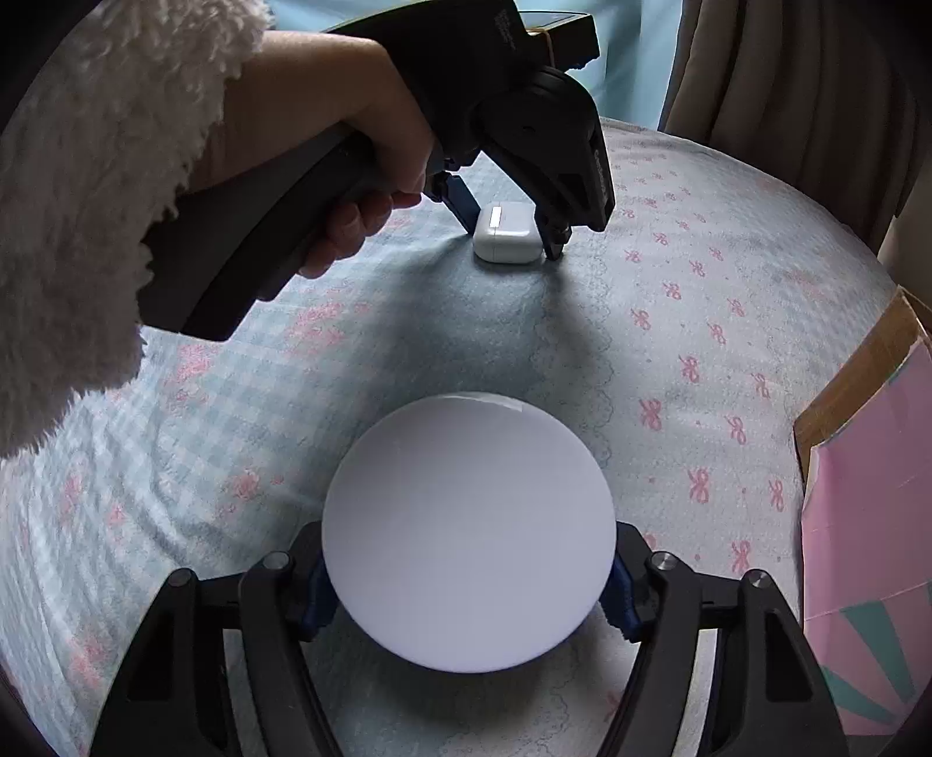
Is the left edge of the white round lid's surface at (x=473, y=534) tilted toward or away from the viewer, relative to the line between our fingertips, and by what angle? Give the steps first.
Normal (right, down, forward): (-0.02, -0.52, -0.86)
Line between the fingertips: (1.00, 0.00, 0.00)
Result: Away from the viewer by 1°
